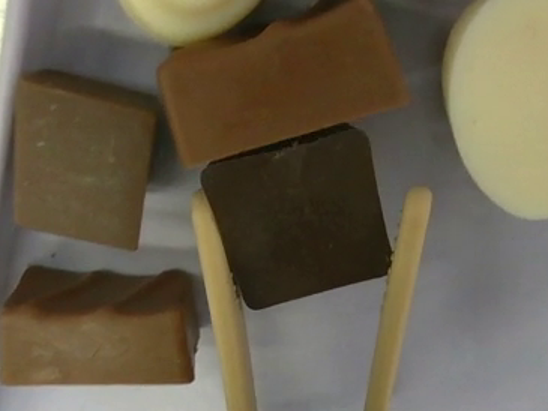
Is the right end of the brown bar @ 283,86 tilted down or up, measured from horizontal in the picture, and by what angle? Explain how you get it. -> Ends: right 401,58; left 166,114
Result: 13 degrees up
